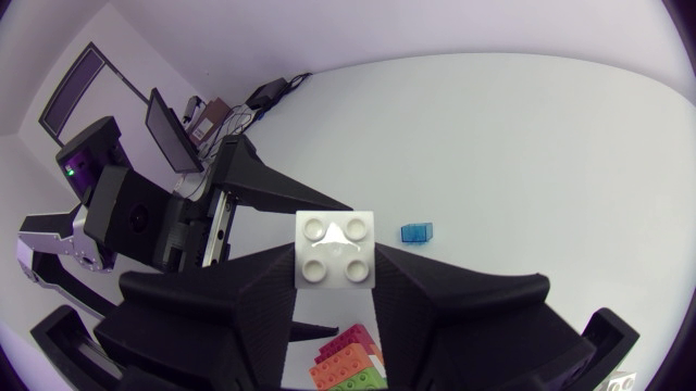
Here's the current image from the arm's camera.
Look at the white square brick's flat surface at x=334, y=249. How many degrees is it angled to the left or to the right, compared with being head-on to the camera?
1 degree to the right
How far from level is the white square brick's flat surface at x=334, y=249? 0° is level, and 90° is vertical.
42 degrees
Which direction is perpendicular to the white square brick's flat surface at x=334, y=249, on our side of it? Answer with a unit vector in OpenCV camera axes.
[0.07, -0.24, -0.97]
